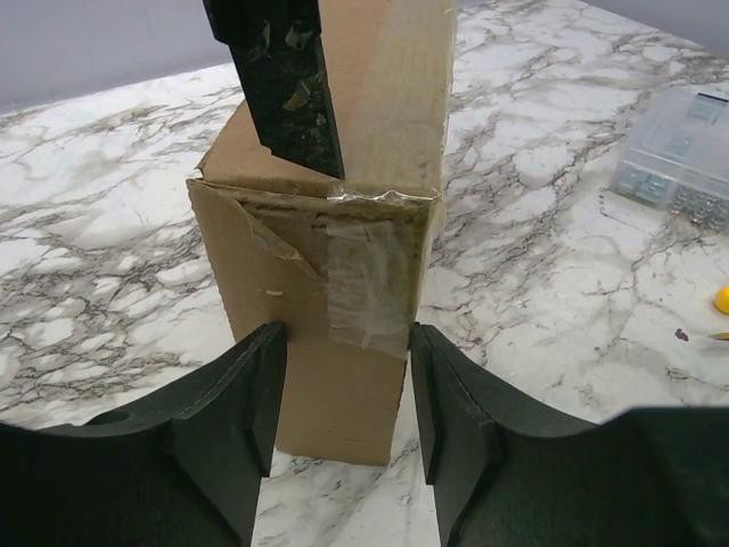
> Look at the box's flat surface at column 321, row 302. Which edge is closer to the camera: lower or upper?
The upper edge.
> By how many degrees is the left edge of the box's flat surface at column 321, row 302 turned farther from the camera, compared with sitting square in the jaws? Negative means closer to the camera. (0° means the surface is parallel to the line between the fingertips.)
8
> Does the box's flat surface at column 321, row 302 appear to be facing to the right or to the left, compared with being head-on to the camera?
To the left.
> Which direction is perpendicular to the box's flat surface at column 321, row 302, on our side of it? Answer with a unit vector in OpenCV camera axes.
x=-0.14, y=0.73, z=-0.67
